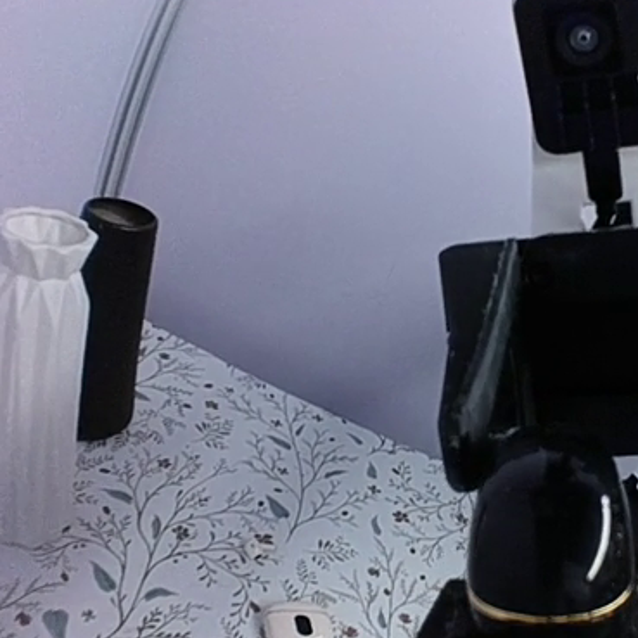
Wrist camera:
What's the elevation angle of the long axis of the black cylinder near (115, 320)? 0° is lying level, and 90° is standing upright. 85 deg
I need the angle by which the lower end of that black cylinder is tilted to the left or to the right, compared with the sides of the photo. 6 deg to the left
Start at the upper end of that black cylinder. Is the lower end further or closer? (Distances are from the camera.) further
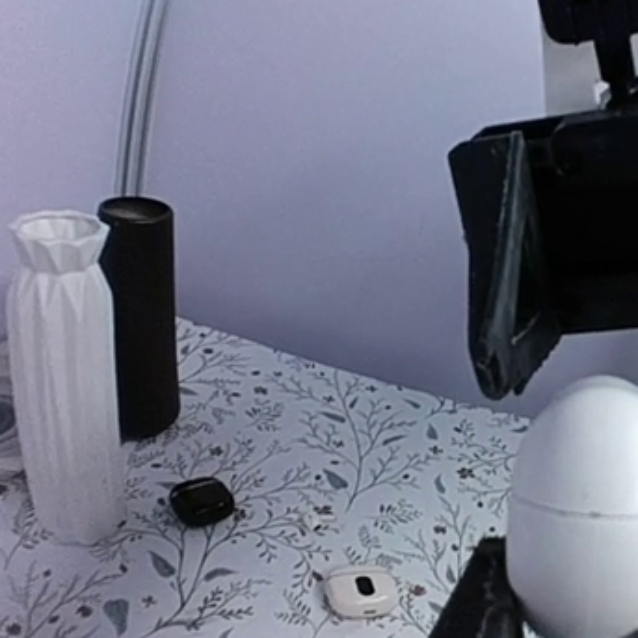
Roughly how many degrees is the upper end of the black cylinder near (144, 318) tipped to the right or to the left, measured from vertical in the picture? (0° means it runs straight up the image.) 3 deg to the left
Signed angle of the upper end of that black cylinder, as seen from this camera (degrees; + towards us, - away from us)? 25
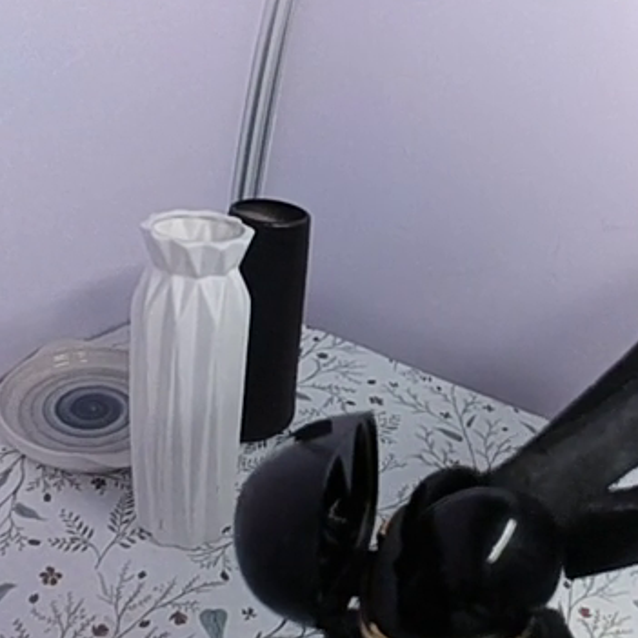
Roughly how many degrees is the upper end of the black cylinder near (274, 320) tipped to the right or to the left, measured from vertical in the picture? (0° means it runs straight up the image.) 3 deg to the right
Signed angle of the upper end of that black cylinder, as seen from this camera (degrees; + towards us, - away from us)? 26
